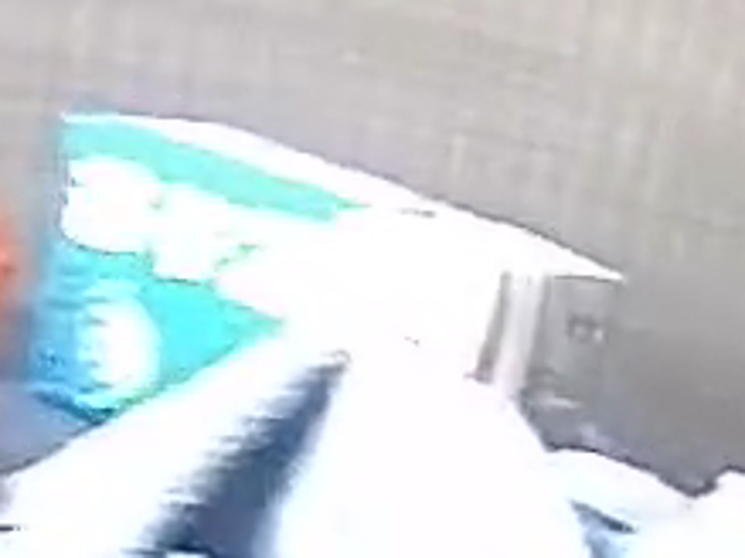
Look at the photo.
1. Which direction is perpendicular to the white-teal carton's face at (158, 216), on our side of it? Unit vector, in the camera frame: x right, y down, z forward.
(-0.65, -0.05, -0.76)
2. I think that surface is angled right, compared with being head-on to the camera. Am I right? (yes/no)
no
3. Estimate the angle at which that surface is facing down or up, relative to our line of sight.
4 deg up
